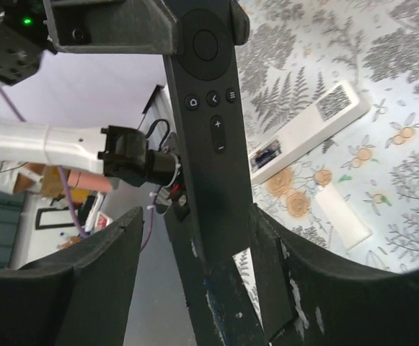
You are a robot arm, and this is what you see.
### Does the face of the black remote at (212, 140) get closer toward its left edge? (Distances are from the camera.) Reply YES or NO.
YES

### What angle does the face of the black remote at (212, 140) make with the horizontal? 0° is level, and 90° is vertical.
88 degrees

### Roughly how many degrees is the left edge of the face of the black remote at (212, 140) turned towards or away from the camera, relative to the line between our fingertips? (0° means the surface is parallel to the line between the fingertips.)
Towards by 28 degrees

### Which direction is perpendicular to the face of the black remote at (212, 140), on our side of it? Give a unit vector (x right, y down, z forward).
(0.50, 0.17, -0.85)

